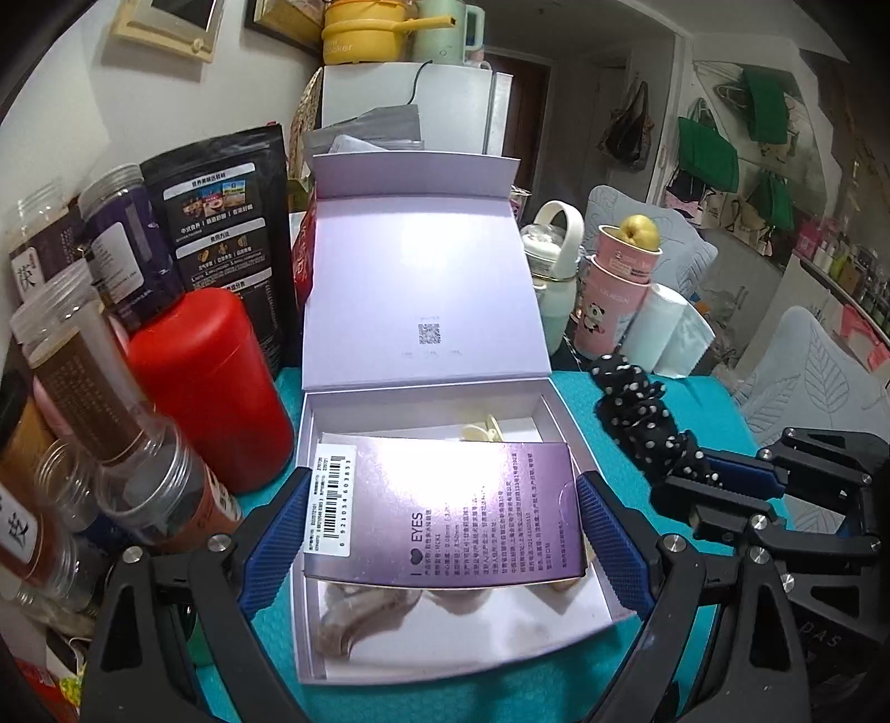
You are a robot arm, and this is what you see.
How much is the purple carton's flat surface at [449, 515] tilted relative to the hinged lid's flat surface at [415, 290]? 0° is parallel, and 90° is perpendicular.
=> 17 degrees
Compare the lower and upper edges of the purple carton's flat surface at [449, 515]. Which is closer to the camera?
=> lower
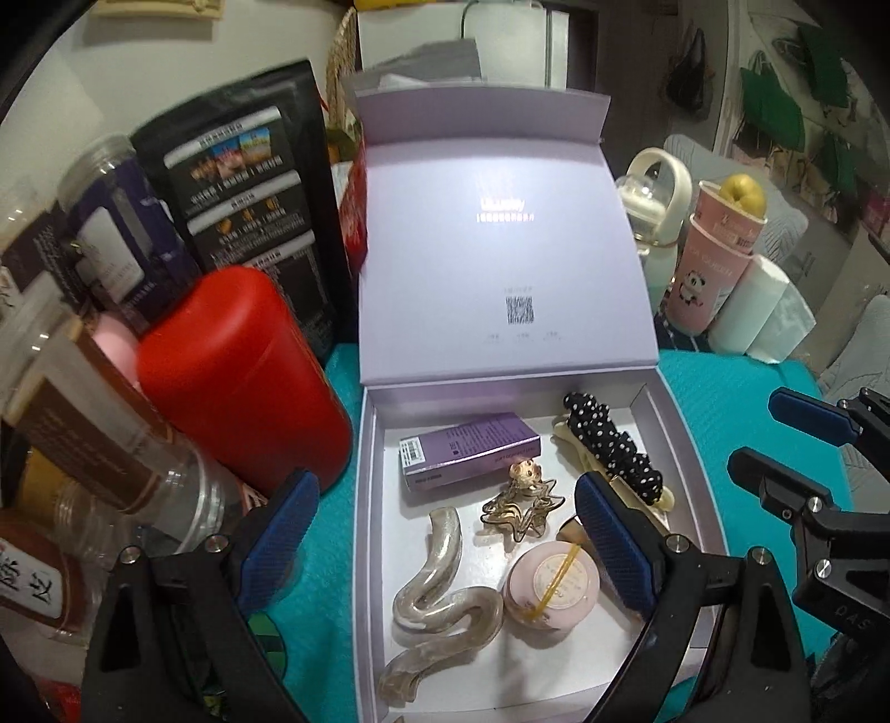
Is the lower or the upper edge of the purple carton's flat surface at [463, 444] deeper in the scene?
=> upper
